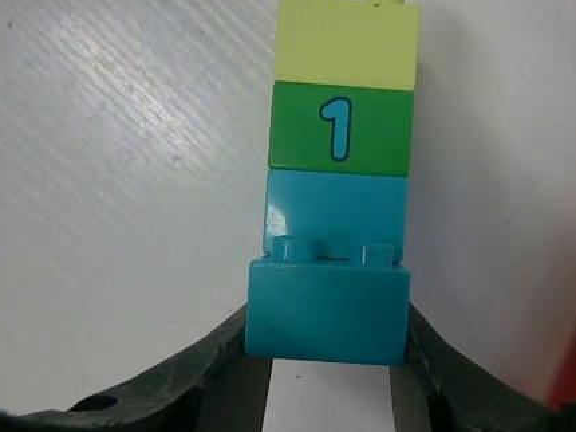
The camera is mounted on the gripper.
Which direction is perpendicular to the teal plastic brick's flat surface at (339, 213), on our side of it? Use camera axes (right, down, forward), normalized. x=-0.14, y=0.08, z=-0.99
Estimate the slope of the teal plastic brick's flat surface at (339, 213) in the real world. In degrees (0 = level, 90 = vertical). 9°.
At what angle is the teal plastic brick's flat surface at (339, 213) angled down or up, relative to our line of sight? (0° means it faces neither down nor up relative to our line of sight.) Down by 5°.
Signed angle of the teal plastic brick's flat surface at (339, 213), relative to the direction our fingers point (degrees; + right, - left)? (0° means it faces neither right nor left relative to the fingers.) -1
